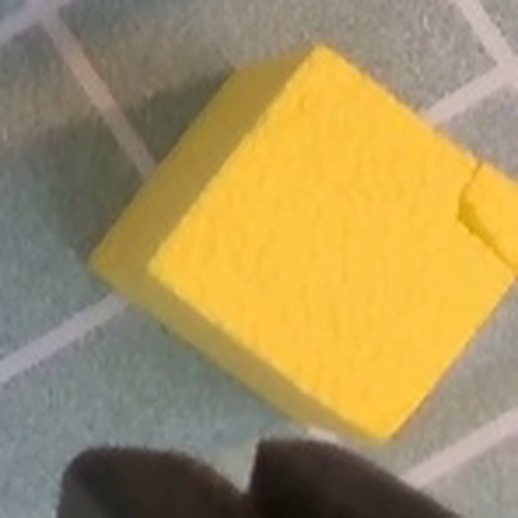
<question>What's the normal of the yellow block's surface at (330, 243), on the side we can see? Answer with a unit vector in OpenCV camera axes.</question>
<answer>[0.28, -0.03, -0.96]</answer>
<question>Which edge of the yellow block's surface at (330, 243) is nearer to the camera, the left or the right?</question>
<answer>Left.</answer>
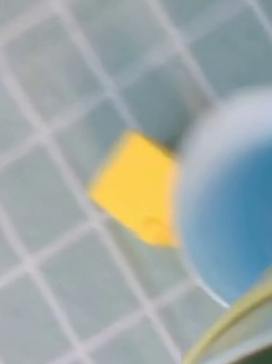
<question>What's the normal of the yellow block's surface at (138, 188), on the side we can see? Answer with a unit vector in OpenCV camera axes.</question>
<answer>[-0.26, -0.04, -0.96]</answer>
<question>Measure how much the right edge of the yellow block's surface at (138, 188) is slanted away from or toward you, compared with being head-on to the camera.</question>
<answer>Toward by 15°.</answer>
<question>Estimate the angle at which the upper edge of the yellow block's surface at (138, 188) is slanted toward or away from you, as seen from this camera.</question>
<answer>Away by 2°.</answer>
